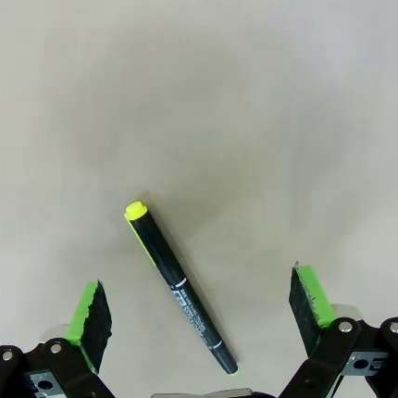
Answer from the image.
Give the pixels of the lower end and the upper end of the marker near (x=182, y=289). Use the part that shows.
(x=234, y=373) and (x=132, y=203)

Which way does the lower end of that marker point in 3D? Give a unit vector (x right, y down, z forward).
(0.42, 0.84, 0.34)

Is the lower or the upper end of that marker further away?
Lower

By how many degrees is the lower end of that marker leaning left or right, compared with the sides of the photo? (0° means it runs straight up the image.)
31° right

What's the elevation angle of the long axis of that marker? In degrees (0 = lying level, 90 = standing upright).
1°

